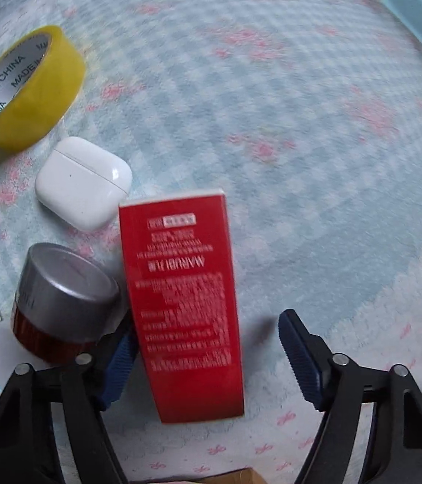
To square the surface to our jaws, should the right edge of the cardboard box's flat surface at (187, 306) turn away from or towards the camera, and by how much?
Turn it towards the camera by 3°

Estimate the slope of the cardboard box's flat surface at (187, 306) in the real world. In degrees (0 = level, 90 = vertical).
2°

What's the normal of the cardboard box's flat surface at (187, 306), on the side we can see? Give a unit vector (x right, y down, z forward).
[0.06, 0.03, -1.00]

